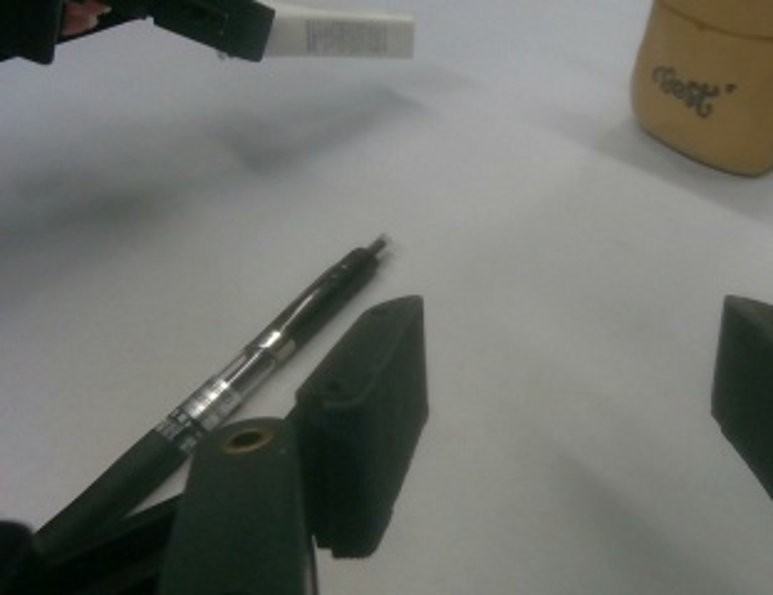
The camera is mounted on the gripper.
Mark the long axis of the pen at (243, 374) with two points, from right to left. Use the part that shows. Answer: (386, 240) and (47, 557)
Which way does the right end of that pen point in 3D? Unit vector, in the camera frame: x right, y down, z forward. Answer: [0.62, -0.66, 0.43]
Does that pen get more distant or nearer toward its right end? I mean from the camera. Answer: More distant.
